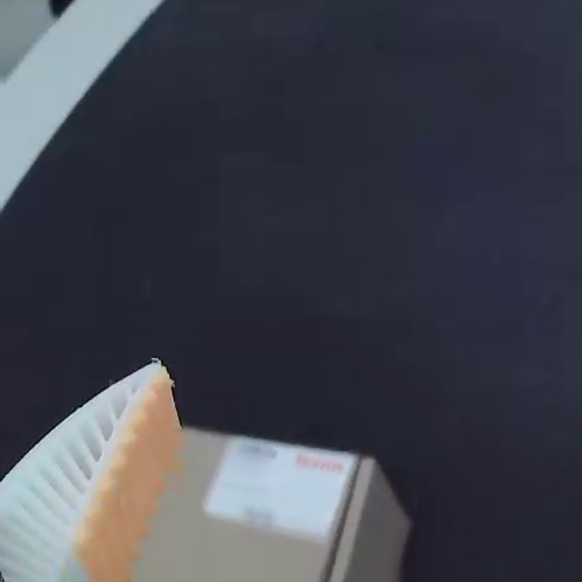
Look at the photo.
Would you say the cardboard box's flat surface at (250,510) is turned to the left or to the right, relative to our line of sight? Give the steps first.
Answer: Normal (right, down, forward): (-0.33, -0.60, -0.73)
Result: To the left.
